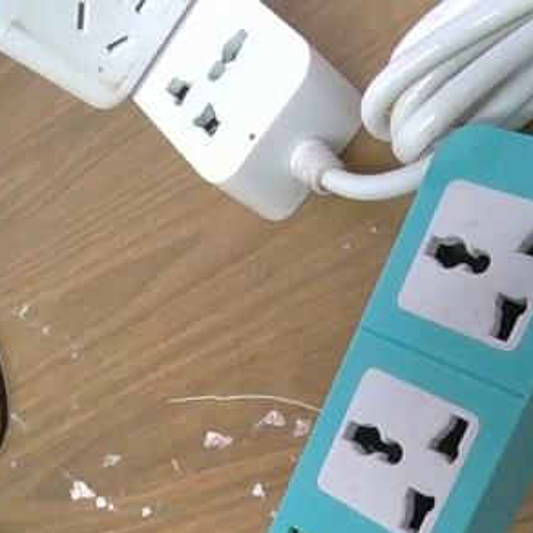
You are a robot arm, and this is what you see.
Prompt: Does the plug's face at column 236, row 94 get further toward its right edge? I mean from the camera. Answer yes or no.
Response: No.

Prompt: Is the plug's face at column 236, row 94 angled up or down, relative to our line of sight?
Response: Up.

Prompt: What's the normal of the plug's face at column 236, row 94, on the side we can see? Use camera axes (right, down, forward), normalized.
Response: x=-0.60, y=-0.28, z=-0.75

